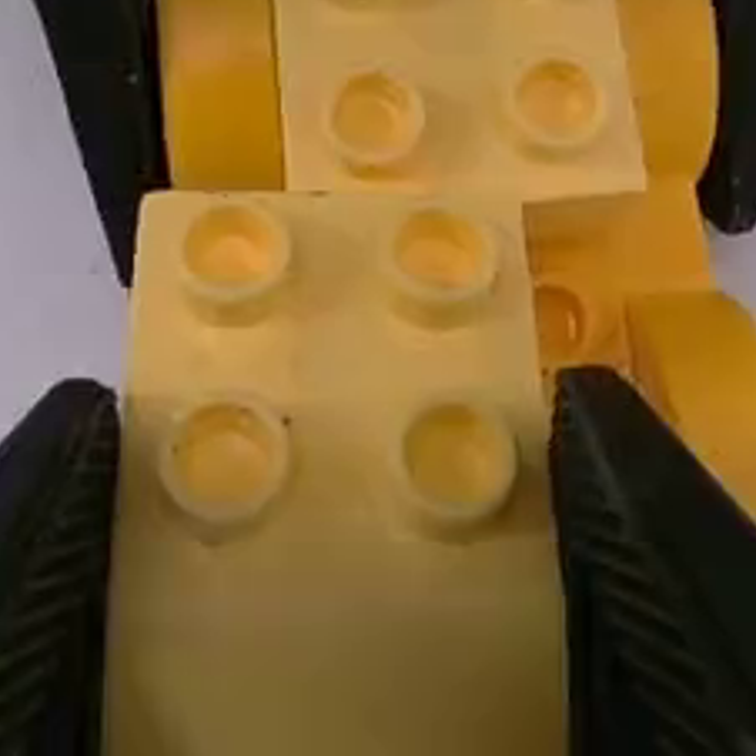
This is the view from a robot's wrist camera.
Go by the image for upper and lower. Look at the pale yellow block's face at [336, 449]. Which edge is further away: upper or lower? The upper edge.
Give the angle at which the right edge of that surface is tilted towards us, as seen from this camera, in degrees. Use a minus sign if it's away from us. -2
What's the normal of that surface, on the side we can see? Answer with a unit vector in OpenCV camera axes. [0.06, -0.42, -0.91]
